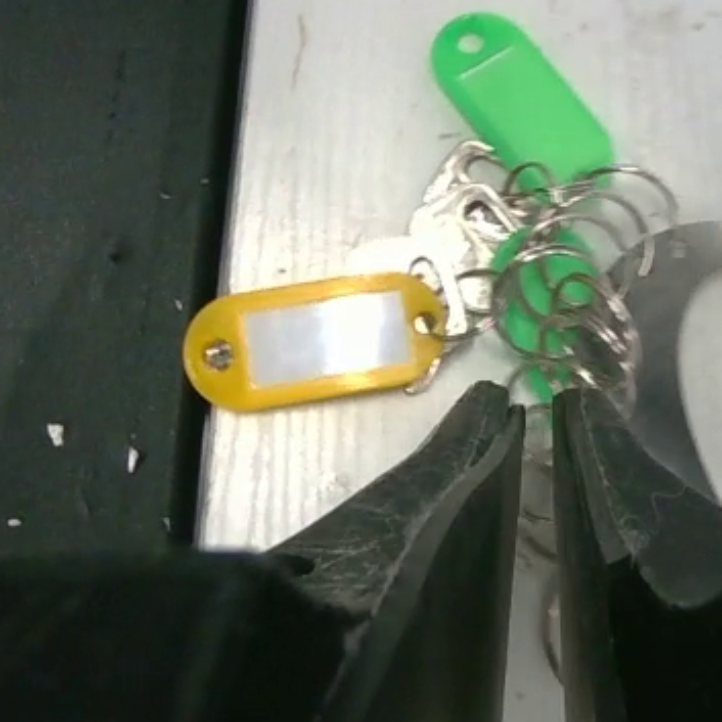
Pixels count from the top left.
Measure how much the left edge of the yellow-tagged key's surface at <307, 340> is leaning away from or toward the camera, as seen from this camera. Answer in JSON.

{"direction": "away", "degrees": 7}

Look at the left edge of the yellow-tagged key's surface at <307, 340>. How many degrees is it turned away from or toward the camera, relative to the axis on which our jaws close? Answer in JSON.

{"direction": "toward", "degrees": 8}

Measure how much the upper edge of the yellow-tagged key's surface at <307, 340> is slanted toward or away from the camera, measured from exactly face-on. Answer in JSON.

{"direction": "away", "degrees": 4}

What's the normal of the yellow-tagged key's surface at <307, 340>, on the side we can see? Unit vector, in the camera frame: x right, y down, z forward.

x=-0.07, y=-0.05, z=-1.00

